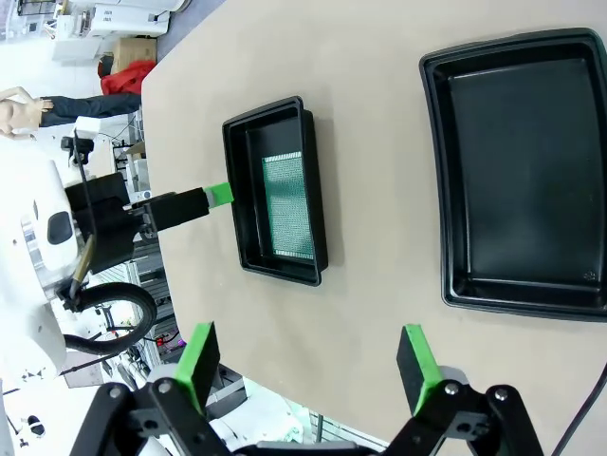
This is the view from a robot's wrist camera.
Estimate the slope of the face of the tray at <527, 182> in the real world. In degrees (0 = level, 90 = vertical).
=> 1°
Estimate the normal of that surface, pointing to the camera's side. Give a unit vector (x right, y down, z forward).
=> [-0.68, 0.18, -0.71]
